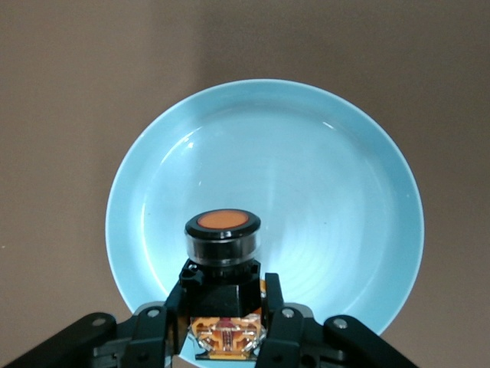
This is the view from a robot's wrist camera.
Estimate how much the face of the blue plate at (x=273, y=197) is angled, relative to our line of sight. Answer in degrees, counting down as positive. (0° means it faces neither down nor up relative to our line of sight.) 13
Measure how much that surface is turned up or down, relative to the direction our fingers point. 6° down
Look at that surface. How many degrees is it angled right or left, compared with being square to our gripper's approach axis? 2° left
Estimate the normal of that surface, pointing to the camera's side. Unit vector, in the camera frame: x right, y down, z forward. (-0.04, 0.18, -0.98)
